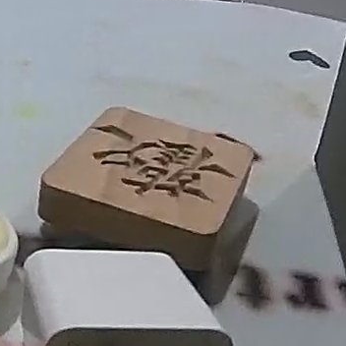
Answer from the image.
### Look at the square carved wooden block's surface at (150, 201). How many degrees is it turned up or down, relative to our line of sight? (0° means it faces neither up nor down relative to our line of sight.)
59° up

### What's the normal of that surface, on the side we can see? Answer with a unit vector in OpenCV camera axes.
x=0.18, y=-0.86, z=-0.48

